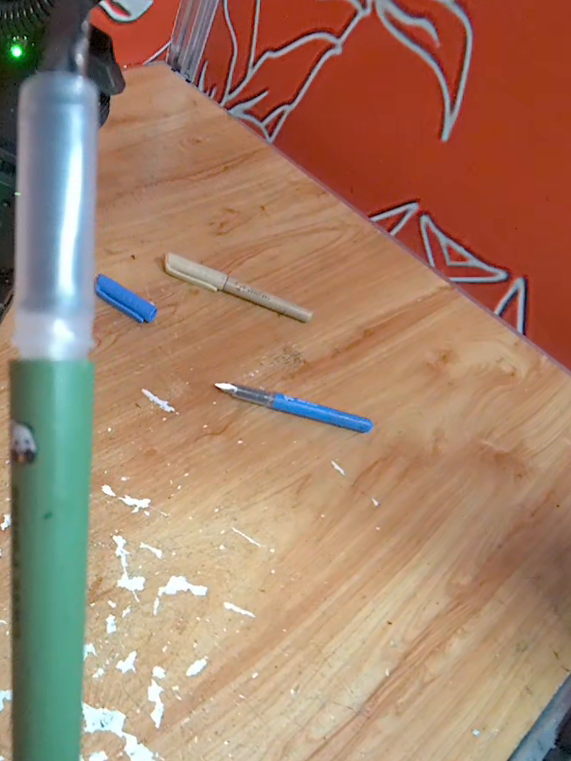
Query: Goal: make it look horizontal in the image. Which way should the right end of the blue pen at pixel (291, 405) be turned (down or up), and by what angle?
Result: Turn it up by 15°.
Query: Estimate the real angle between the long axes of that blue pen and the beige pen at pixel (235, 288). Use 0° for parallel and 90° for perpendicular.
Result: 6°.
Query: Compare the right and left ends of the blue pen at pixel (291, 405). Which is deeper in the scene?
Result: The right end.
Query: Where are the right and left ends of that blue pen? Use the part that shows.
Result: (373, 427) and (215, 385)
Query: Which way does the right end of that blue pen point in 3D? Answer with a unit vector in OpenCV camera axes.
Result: x=0.92, y=0.27, z=0.29
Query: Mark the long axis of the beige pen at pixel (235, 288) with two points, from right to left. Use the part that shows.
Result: (311, 317) and (163, 260)
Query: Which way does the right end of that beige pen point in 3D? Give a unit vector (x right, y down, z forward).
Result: x=0.89, y=0.37, z=0.26
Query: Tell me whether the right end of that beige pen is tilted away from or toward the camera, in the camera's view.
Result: Away from the camera.
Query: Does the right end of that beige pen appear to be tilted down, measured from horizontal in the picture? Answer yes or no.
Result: Yes.
